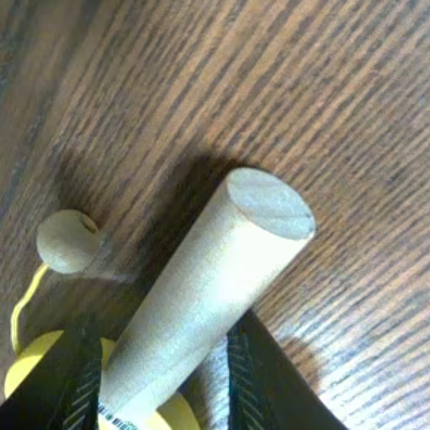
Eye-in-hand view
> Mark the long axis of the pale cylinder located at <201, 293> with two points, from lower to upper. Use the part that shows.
<111, 411> and <285, 183>
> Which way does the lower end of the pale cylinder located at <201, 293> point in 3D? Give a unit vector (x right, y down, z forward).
(-0.48, 0.70, 0.53)
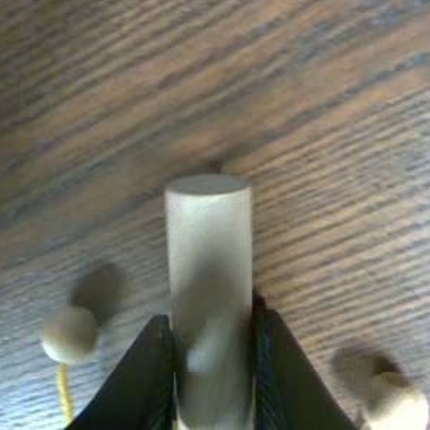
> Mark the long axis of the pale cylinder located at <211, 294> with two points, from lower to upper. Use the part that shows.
<213, 428> and <209, 175>
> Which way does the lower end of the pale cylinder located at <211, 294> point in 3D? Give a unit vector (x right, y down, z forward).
(0.02, 0.99, 0.15)
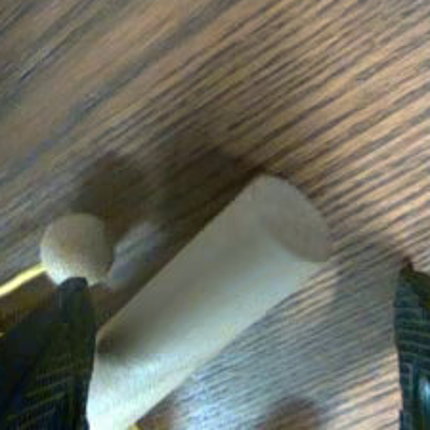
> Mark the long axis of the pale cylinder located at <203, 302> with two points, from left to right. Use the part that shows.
<82, 413> and <310, 203>
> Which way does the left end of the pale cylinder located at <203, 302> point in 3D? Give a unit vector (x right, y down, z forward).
(-0.61, 0.60, 0.51)
